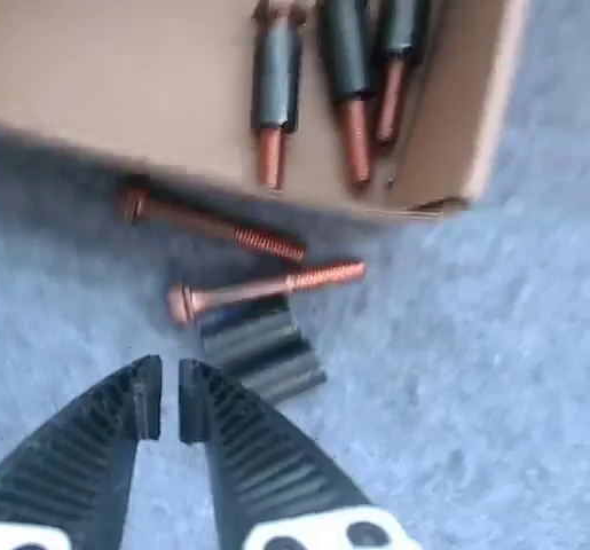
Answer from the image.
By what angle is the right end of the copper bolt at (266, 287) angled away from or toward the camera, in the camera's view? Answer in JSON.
{"direction": "none", "degrees": 0}
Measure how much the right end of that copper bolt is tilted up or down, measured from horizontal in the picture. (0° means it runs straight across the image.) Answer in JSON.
{"direction": "up", "degrees": 12}
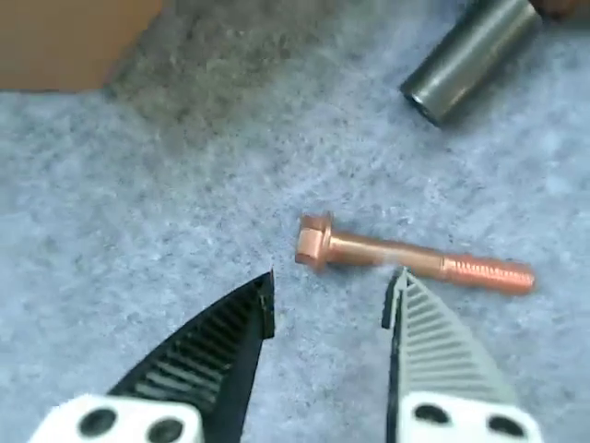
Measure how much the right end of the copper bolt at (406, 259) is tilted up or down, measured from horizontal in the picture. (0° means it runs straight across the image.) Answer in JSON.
{"direction": "down", "degrees": 10}
